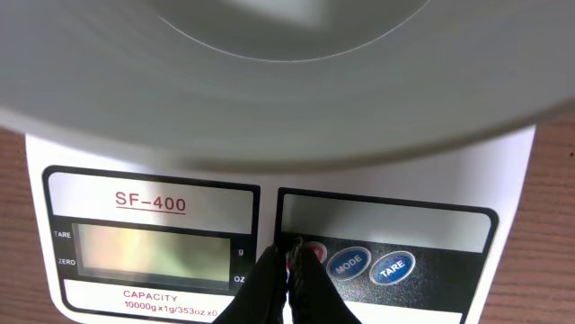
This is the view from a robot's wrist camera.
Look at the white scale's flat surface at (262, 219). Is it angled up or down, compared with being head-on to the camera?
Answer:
down
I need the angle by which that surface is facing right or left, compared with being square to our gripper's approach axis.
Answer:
2° left
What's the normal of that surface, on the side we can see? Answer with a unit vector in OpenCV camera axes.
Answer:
(-0.04, 0.26, -0.96)
